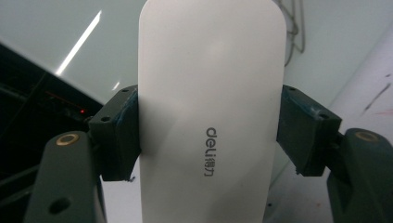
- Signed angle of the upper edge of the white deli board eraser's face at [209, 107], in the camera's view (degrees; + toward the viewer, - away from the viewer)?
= 5
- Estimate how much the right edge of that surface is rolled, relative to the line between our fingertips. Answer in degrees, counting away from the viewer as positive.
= 4
